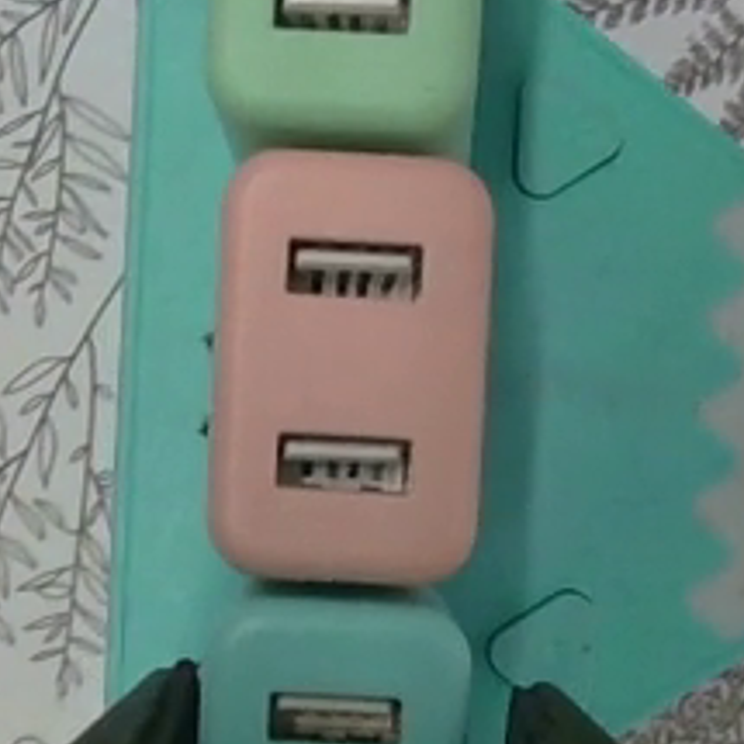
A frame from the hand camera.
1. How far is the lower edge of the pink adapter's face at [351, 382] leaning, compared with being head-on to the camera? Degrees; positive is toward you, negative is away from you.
3
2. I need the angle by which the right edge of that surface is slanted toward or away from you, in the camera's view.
0 degrees
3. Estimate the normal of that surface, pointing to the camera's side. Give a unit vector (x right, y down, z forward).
x=0.02, y=-0.06, z=-1.00
